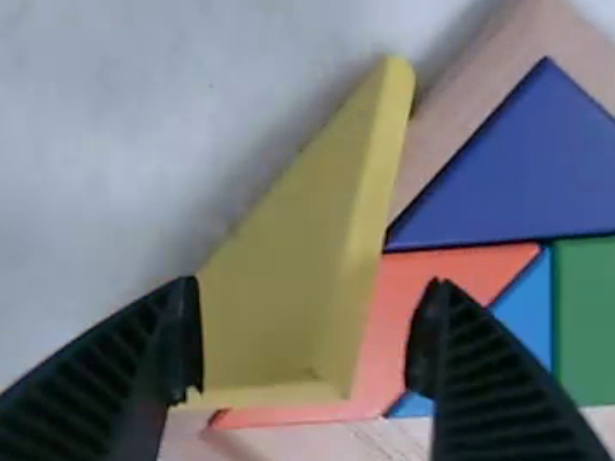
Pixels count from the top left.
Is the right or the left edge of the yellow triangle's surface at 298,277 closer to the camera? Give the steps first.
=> Normal (right, down, forward): (-0.68, -0.52, -0.51)
Result: right
